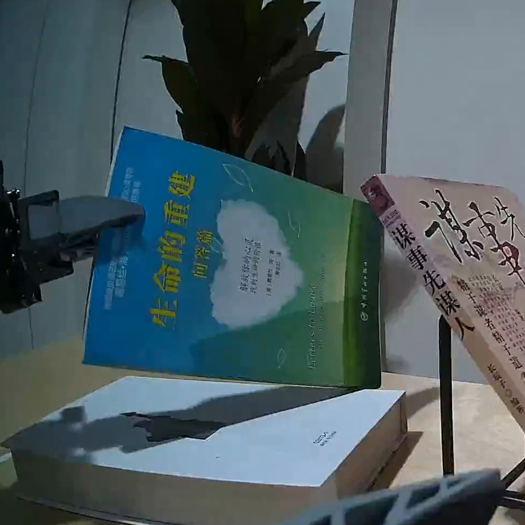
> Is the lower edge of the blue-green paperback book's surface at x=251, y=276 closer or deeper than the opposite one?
Closer.
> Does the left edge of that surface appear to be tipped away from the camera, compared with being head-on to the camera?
Nope.
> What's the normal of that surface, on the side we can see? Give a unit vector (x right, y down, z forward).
x=0.45, y=-0.24, z=-0.86
